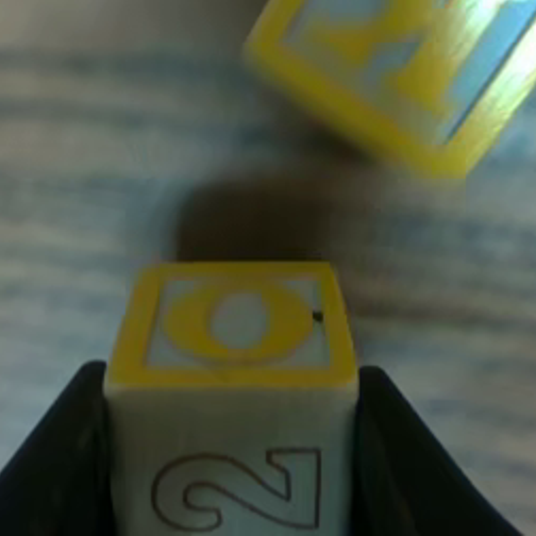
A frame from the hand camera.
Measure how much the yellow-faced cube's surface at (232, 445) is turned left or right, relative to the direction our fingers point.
2° right
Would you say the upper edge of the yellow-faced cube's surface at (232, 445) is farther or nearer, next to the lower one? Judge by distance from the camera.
nearer
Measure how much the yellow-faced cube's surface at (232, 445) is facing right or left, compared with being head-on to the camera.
0°
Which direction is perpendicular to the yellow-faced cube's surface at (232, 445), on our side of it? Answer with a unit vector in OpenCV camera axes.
(0.05, 0.35, -0.94)
